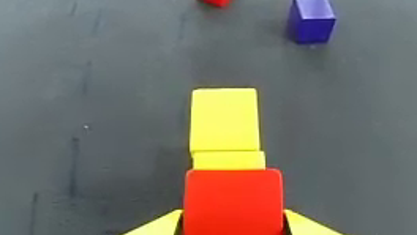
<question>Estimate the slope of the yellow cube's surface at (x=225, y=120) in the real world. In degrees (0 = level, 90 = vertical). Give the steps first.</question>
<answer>Normal (right, down, forward): x=-0.07, y=-0.42, z=-0.91
Up: x=-0.07, y=-0.44, z=-0.90
Result: 1 degree</answer>
